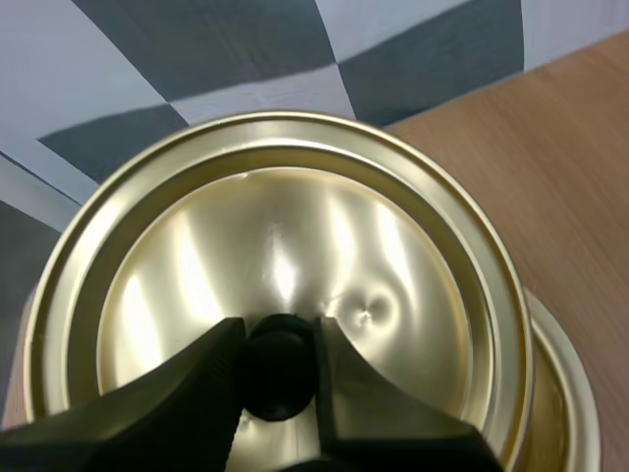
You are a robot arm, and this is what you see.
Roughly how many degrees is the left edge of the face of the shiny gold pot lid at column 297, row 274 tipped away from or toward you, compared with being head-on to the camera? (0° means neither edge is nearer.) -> 4° away.
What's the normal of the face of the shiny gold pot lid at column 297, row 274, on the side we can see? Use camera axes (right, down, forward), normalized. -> x=-0.02, y=-0.16, z=-0.99
